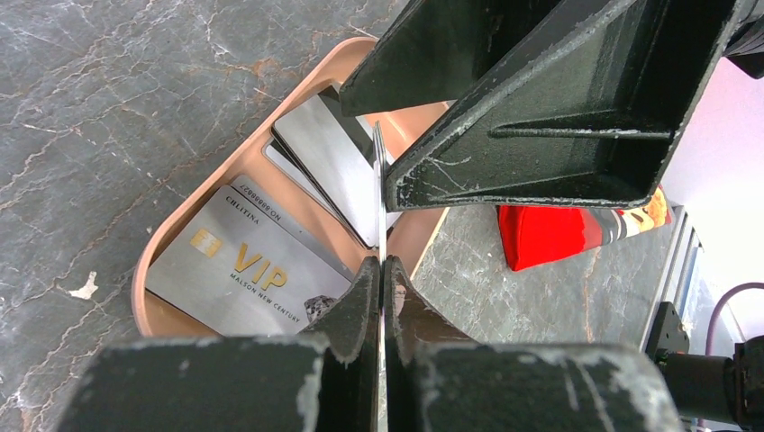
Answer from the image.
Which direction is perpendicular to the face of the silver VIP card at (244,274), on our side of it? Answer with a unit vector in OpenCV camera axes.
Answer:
(0.58, -0.19, -0.80)
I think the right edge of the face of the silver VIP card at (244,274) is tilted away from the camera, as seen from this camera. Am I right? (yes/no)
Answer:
yes
